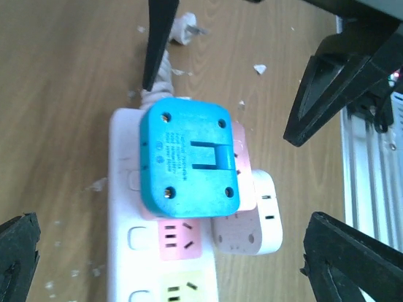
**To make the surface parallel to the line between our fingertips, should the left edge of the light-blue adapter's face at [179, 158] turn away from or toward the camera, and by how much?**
Turn it away from the camera by 26°

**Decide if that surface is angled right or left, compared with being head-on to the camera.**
Right

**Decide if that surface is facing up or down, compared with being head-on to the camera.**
Up

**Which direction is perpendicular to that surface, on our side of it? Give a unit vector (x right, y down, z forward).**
x=0.52, y=-0.24, z=-0.82

